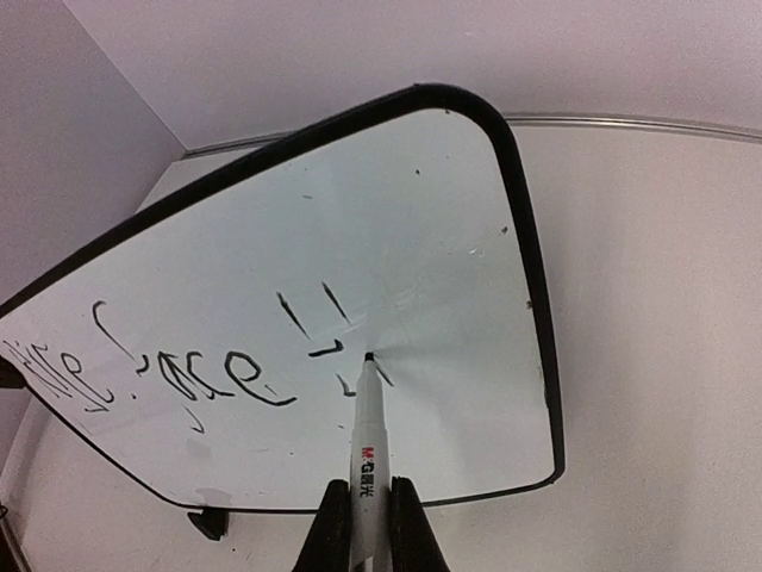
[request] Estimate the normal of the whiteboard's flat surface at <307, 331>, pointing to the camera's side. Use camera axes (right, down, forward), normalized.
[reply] (-0.07, 0.60, -0.79)
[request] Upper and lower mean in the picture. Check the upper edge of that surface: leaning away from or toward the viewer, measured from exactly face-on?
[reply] toward
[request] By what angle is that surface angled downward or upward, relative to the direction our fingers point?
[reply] 11 deg down
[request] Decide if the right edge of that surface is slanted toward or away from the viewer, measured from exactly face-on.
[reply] toward
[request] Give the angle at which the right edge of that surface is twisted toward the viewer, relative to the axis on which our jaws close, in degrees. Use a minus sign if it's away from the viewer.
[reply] 5
